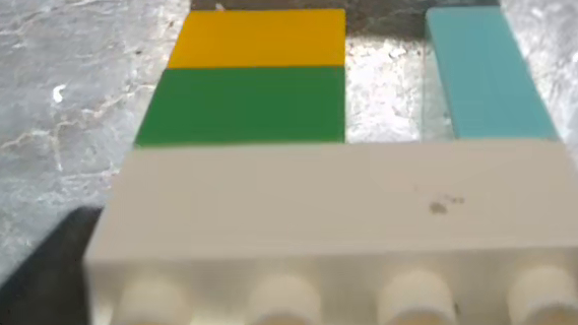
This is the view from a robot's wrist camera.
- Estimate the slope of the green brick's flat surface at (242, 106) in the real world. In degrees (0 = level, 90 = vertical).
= 87°
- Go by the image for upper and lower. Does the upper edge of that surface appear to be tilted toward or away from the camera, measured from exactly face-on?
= away
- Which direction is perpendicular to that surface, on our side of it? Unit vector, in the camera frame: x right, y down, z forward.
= x=0.01, y=-0.75, z=-0.66
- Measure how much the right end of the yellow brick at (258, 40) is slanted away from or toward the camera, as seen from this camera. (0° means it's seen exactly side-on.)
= away by 1°
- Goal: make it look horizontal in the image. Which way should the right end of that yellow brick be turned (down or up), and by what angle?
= turn it down by 2°
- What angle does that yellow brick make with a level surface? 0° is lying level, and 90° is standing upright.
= 7°
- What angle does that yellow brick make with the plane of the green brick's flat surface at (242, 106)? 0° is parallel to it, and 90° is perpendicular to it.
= 1°
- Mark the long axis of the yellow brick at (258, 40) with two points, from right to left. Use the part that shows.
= (345, 36) and (168, 43)
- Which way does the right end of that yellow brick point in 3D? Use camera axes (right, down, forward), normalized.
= x=1.00, y=-0.04, z=0.05
